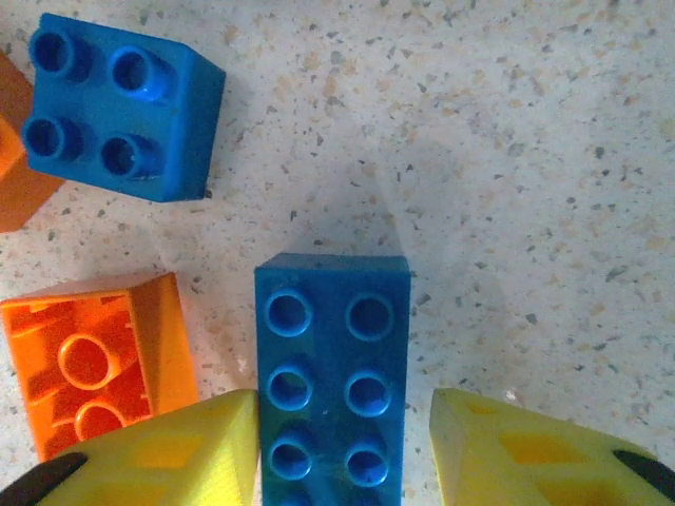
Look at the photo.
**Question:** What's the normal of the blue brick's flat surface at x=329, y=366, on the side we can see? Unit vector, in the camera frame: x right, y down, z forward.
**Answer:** (-0.06, 0.14, -0.99)

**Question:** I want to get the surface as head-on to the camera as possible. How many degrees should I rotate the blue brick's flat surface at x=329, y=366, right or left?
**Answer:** turn it 5° right

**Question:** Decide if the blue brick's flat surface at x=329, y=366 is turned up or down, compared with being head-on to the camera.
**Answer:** down

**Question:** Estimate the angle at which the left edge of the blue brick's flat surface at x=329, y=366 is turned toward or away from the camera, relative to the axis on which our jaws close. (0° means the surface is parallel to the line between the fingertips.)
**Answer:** 3° away

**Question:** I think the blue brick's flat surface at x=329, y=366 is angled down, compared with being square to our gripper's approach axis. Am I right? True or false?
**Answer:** false

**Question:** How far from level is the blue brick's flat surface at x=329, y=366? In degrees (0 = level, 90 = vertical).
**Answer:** 4°

